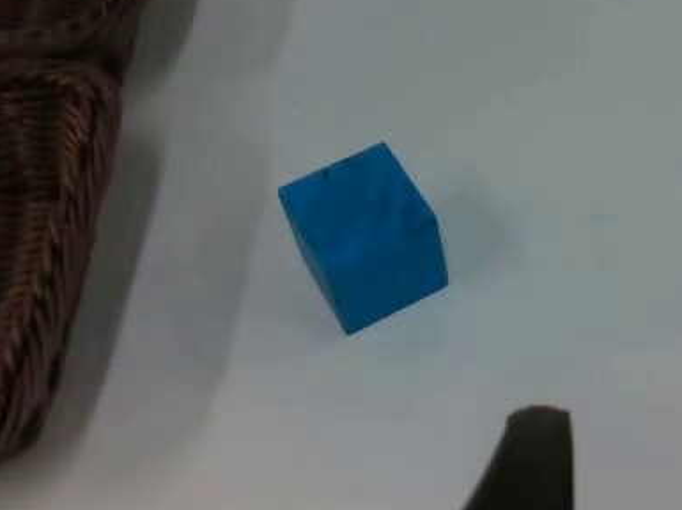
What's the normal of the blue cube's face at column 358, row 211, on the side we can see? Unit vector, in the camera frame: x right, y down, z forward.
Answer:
[-0.19, -0.59, -0.78]
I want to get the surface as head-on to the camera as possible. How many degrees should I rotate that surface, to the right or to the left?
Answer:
turn it to the right by 13°
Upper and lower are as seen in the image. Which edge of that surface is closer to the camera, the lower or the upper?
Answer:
the lower edge
